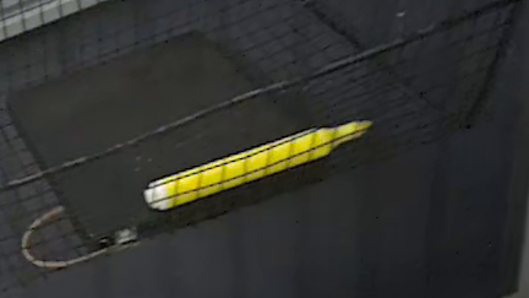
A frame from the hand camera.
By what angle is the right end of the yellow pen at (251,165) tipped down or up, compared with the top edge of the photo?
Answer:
19 deg up
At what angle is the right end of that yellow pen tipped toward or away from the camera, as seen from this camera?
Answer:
27 deg away from the camera
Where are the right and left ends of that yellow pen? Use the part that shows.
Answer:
(371,124) and (145,201)
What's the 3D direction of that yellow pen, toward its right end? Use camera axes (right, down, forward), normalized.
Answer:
x=0.84, y=-0.28, z=0.46
